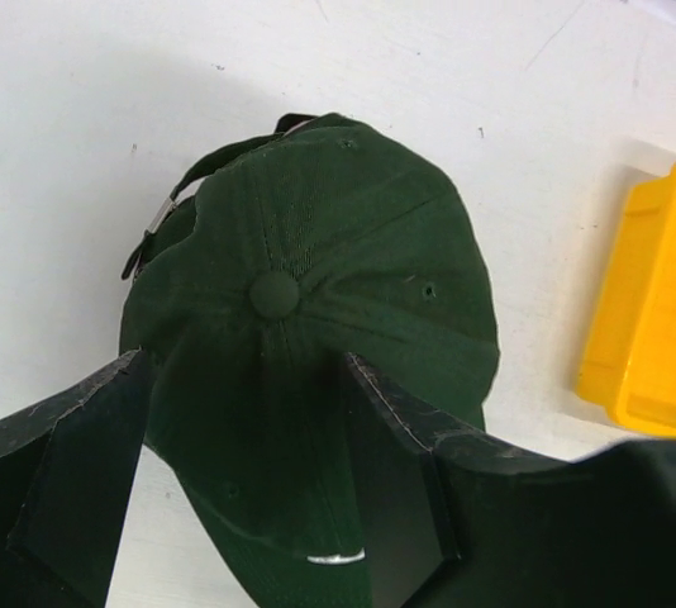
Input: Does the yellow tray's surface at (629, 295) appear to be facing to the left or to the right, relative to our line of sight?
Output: left
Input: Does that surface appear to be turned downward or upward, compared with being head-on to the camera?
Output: up
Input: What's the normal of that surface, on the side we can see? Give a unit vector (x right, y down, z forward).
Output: x=-0.94, y=-0.26, z=-0.21
